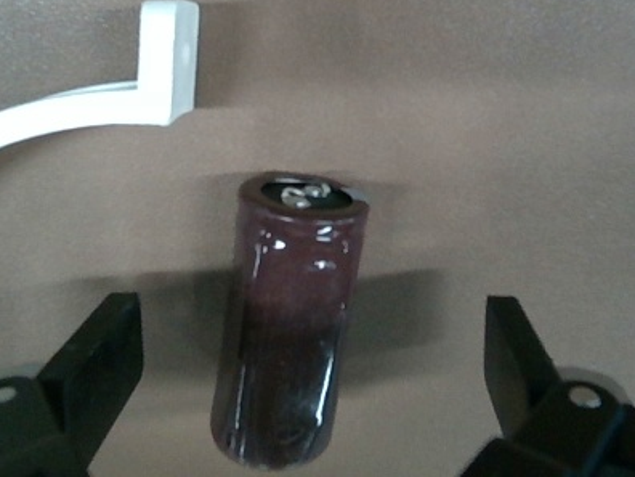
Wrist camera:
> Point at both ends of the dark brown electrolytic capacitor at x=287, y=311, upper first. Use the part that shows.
x=301, y=174 and x=270, y=468
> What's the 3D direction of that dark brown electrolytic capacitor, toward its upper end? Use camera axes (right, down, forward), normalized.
[0.10, -0.93, -0.34]
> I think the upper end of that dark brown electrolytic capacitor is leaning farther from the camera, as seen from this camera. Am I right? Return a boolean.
False
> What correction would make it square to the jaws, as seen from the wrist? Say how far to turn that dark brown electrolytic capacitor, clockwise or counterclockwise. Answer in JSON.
{"turn": "CCW", "degrees": 8}
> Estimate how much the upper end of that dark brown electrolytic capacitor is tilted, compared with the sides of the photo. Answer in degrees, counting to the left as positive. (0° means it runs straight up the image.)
-6
